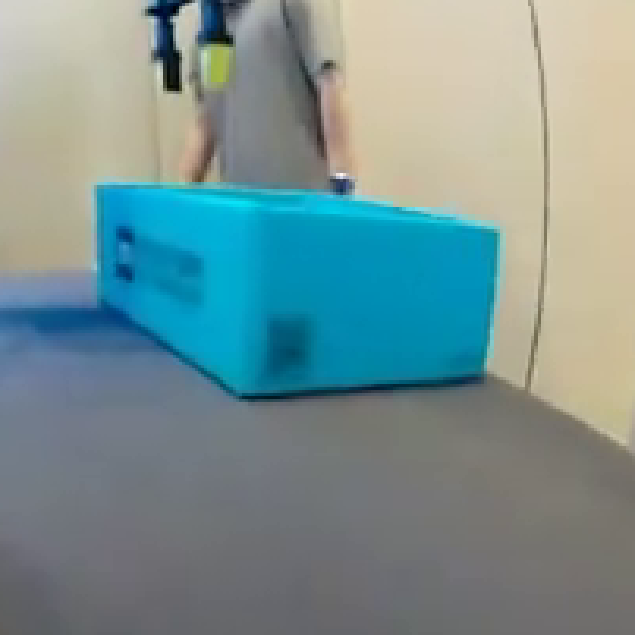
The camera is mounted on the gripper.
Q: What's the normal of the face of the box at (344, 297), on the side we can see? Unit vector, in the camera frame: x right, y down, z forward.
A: (0.59, 0.23, -0.77)
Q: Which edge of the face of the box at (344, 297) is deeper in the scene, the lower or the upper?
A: lower
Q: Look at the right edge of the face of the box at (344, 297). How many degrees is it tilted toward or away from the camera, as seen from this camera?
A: 40 degrees away
